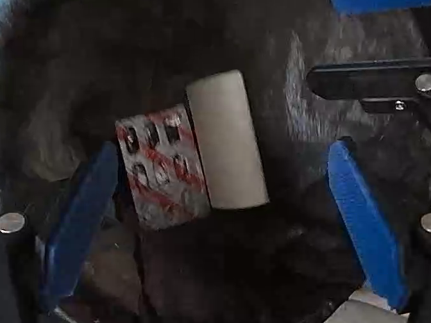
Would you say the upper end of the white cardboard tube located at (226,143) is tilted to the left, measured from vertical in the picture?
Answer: yes
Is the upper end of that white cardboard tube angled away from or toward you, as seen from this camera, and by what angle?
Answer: 0°
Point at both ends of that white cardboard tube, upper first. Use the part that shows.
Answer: (208,76) and (244,209)
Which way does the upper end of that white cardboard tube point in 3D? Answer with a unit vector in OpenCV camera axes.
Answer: [-0.26, -0.97, -0.04]
